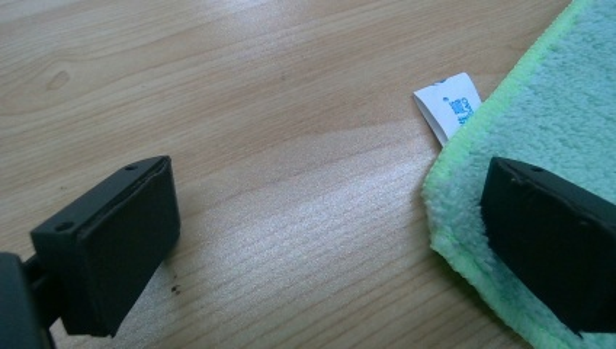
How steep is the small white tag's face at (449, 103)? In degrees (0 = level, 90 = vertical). 0 degrees
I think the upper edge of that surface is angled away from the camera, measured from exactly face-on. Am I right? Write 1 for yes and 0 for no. 1
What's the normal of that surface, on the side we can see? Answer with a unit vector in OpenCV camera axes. x=0.03, y=-0.40, z=-0.92
